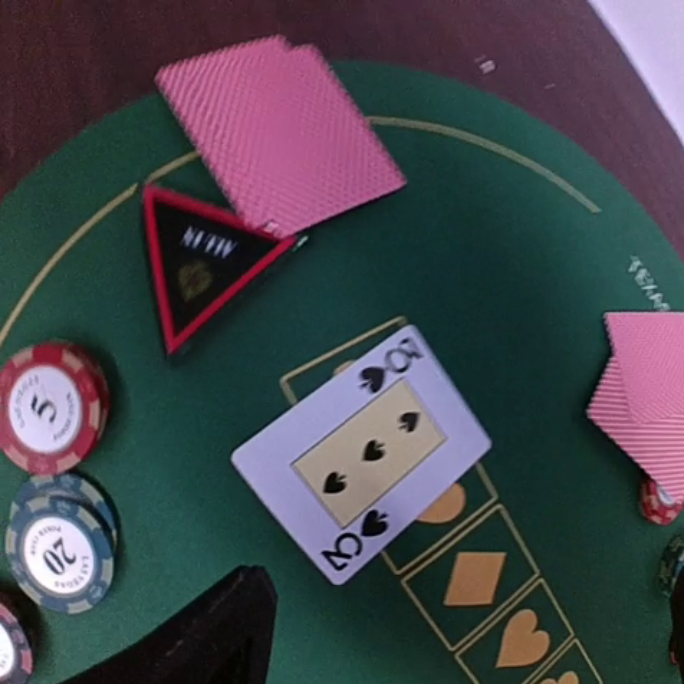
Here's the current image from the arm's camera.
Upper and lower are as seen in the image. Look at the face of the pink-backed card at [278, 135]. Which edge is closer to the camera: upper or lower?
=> Lower
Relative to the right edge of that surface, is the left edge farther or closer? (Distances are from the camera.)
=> Closer
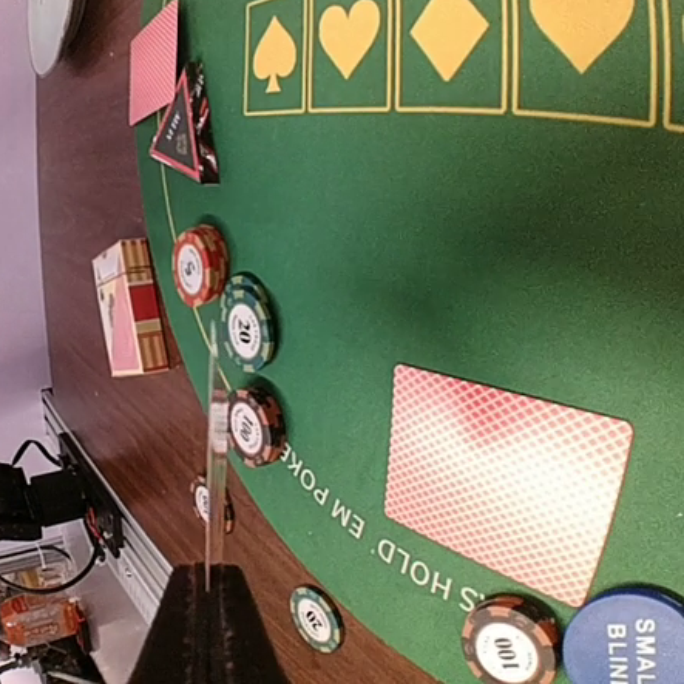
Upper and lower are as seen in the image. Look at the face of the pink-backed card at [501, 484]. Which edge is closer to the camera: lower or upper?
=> Upper
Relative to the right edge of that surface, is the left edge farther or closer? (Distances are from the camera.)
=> Farther
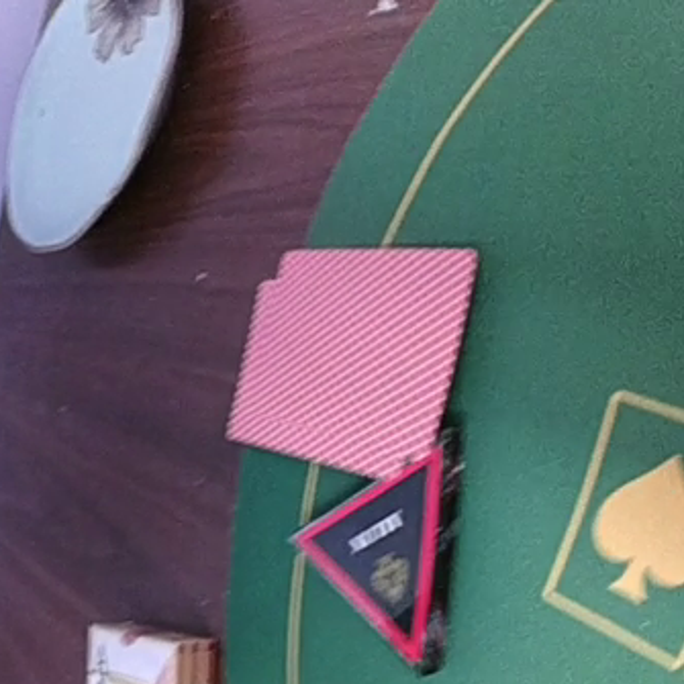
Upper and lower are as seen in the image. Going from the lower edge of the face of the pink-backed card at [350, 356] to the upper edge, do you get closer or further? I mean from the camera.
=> Further
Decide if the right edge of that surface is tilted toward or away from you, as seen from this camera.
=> Toward
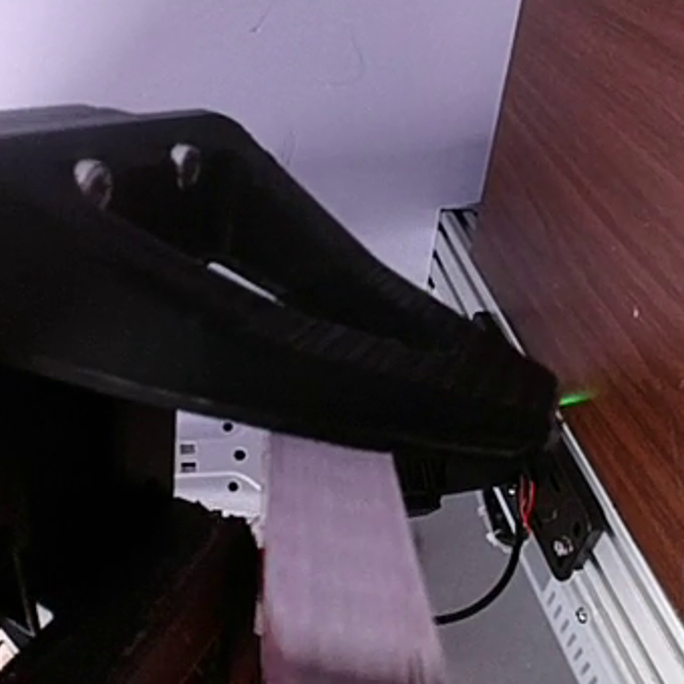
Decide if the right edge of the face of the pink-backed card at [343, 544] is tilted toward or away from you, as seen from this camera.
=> Away
